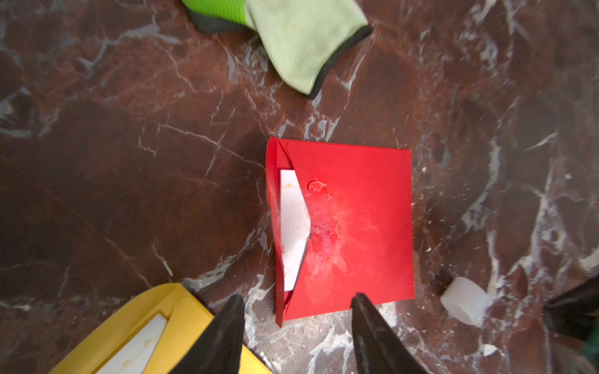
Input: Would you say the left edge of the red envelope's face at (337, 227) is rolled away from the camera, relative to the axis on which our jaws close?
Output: no
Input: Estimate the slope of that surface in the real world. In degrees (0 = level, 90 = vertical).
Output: 2°
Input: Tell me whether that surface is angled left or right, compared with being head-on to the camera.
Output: right
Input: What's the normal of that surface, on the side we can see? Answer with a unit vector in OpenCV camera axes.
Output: x=0.32, y=-0.04, z=-0.95
